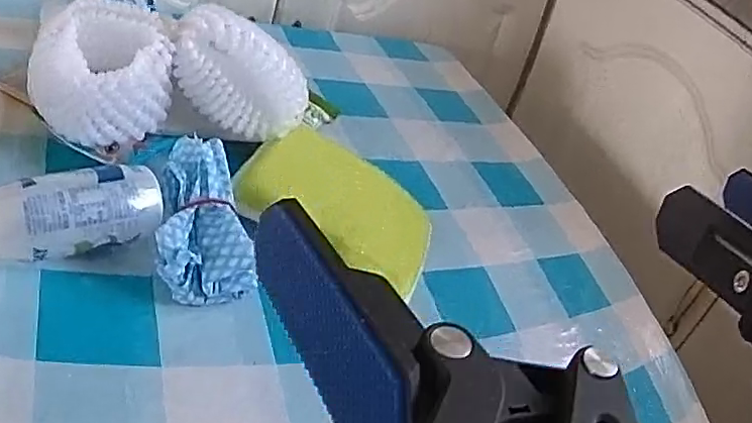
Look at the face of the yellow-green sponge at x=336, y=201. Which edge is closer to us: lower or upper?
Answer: Lower.
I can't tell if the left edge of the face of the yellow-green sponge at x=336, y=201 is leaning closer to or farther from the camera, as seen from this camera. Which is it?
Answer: Closer.
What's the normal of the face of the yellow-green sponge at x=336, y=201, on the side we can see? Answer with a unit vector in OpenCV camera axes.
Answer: x=0.44, y=-0.63, z=-0.65
